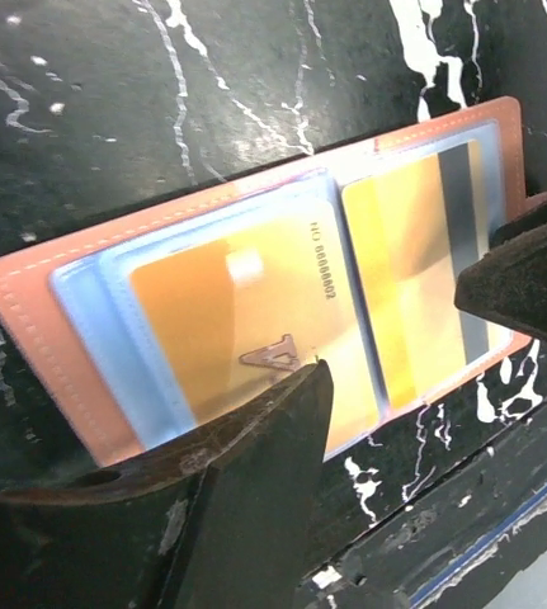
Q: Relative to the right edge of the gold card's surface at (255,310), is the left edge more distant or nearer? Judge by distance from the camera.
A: nearer
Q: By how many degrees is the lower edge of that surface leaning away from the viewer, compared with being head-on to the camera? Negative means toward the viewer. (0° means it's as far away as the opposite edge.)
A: 24
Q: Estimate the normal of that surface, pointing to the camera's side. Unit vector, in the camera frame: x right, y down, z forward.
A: x=0.39, y=0.37, z=-0.84
